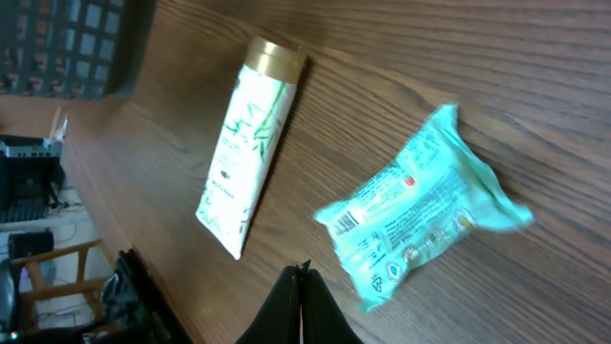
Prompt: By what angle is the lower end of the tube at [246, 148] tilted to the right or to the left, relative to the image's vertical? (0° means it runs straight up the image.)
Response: to the left by 18°

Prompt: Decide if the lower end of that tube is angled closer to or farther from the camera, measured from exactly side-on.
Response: farther from the camera

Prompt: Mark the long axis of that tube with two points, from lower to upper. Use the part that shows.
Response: [211, 253] and [280, 43]

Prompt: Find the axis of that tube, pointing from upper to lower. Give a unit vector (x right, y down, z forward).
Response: [-0.37, 0.82, 0.45]

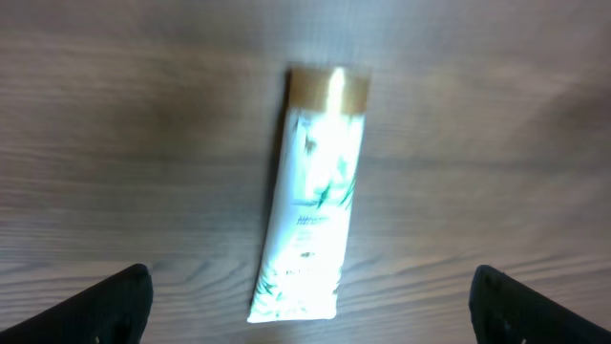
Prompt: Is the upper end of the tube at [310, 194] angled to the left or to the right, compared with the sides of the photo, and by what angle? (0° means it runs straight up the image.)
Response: to the right by 7°

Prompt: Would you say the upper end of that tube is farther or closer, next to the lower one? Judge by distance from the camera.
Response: closer

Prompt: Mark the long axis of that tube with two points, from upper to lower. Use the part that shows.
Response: [326, 65] and [293, 329]

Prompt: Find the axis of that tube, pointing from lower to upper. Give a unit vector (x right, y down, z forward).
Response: [0.10, -0.90, -0.43]

